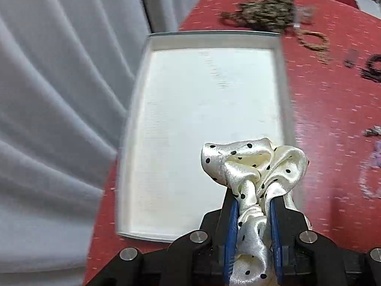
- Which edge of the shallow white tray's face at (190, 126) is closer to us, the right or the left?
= Right.
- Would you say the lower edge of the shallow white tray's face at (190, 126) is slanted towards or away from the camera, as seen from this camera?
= Towards.
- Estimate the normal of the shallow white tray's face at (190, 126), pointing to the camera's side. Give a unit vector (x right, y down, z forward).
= x=-0.15, y=-0.34, z=-0.93
